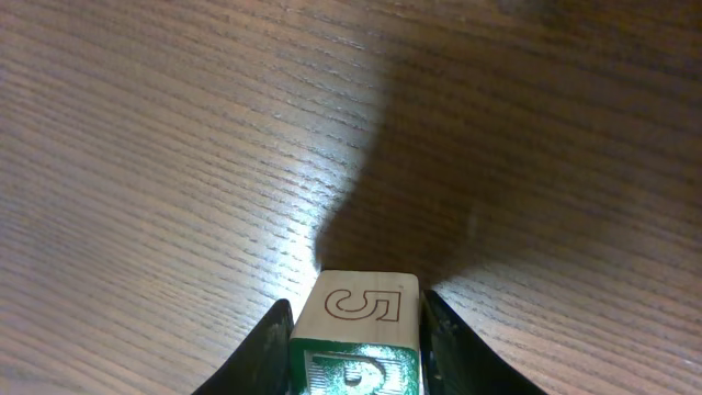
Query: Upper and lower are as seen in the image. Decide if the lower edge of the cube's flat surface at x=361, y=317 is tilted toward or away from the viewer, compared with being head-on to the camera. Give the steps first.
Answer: Normal (right, down, forward): (-0.03, -0.93, -0.36)
Result: Toward.
